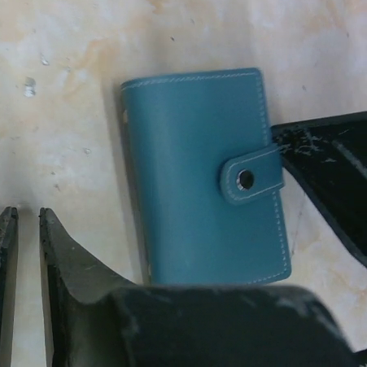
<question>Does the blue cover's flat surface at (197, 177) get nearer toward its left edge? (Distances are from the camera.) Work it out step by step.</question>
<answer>Normal (right, down, forward): x=0.61, y=-0.01, z=-0.79
Result: yes</answer>
